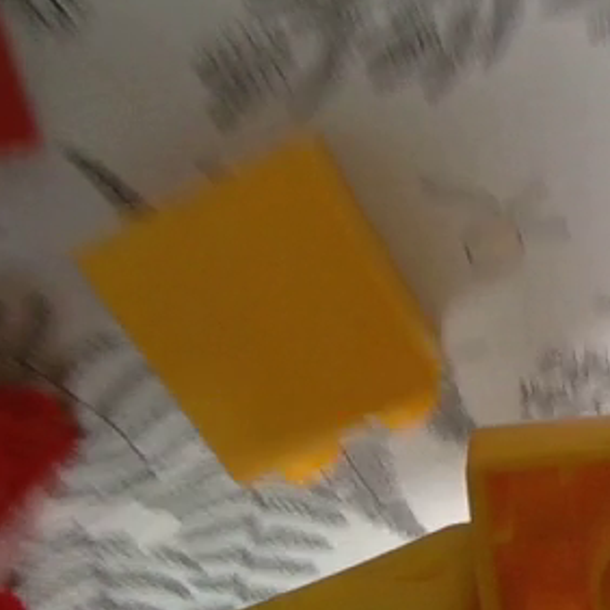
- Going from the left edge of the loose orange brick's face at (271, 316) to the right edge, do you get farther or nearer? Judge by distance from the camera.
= nearer
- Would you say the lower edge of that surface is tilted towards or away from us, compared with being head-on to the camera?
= away
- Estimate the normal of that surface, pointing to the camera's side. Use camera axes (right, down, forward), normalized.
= x=-0.14, y=0.28, z=-0.95
